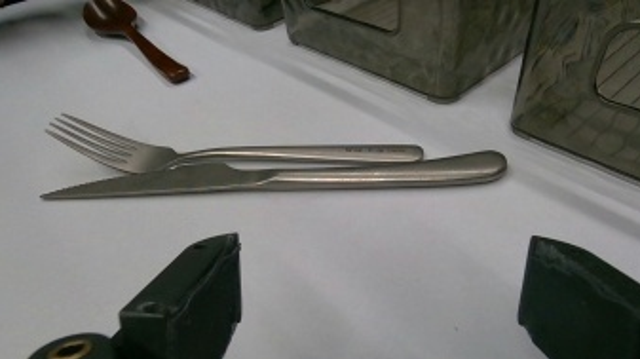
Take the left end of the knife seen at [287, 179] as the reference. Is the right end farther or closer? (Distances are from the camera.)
closer
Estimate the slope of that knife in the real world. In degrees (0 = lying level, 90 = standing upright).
0°
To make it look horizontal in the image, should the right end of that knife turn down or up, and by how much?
turn it 2° down
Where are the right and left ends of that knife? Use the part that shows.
[506, 171] and [41, 188]
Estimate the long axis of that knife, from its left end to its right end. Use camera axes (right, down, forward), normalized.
x=0.98, y=-0.04, z=-0.19
